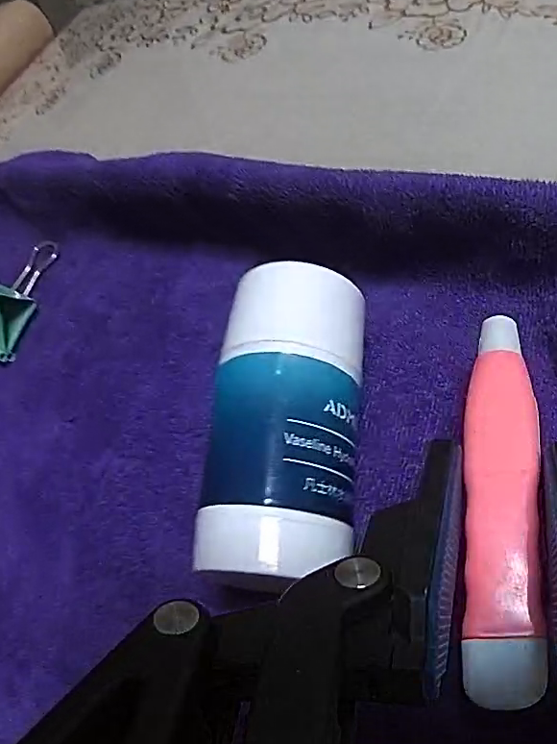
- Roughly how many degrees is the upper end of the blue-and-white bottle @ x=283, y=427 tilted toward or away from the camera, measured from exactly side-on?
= Away from the camera by 23 degrees
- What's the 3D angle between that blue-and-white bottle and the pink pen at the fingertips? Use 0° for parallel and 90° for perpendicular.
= 3 degrees
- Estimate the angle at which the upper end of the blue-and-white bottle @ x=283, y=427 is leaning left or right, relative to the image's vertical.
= Right by 6 degrees
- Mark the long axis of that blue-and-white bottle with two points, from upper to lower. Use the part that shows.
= x=304, y=262 and x=272, y=592
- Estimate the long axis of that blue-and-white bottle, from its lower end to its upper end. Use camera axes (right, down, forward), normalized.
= (0.12, -0.89, 0.44)
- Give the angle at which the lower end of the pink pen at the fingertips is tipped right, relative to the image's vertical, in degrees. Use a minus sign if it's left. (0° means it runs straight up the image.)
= 1
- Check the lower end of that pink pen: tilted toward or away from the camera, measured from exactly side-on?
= Toward the camera
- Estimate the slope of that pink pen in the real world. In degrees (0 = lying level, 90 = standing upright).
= 0 degrees
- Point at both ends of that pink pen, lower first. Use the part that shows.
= x=507, y=710 and x=499, y=316
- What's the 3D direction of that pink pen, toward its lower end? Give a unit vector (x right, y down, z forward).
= (-0.18, 0.88, -0.45)
